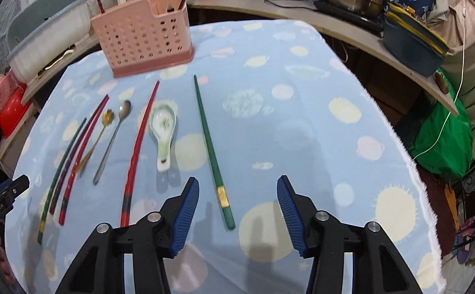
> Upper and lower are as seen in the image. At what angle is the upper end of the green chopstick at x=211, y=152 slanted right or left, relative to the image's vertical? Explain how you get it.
Ends: upper x=194, y=75; lower x=232, y=229
Result: left by 14°
